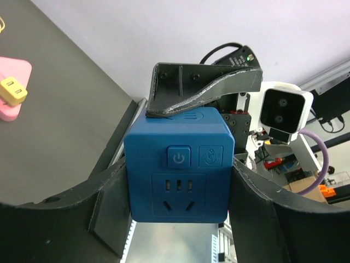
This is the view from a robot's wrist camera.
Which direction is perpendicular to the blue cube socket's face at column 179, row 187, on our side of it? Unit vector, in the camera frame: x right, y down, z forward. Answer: x=-0.02, y=0.28, z=-0.96
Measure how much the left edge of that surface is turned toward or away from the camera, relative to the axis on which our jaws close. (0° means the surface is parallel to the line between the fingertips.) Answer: 1 degree toward
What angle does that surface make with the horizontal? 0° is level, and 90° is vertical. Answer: 70 degrees
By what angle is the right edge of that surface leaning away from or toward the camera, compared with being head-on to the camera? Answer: 0 degrees
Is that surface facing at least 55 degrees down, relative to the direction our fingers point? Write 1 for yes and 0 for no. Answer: 0
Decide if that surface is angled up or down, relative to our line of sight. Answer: Down
